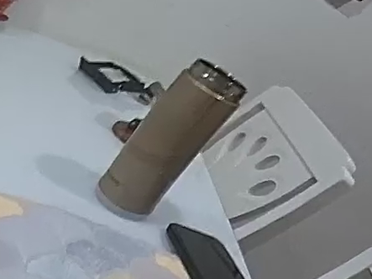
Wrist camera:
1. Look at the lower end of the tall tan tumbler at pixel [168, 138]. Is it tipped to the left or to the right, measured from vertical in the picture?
To the left.
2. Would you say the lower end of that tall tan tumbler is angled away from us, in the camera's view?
Yes.
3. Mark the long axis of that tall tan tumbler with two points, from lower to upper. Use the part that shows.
[117, 209] and [223, 71]
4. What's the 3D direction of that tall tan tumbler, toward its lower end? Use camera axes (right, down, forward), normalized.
x=-0.56, y=0.79, z=0.26
